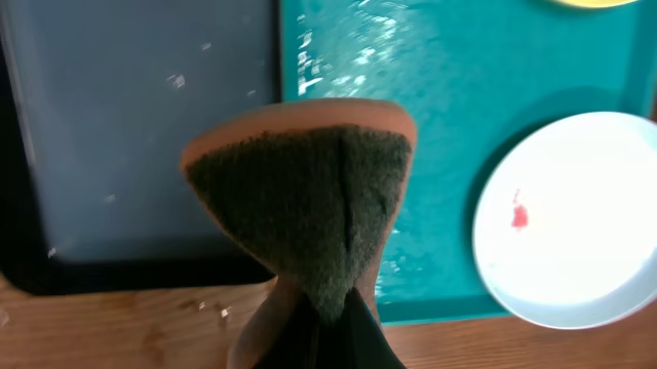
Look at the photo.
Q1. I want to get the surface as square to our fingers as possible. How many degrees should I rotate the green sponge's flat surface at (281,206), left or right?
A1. turn it 10 degrees right

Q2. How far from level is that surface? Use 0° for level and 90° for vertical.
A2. 17 degrees

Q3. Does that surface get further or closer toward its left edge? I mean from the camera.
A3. further

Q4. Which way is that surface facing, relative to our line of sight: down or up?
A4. down

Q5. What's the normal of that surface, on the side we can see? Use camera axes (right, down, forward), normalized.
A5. (-0.17, 0.19, -0.97)

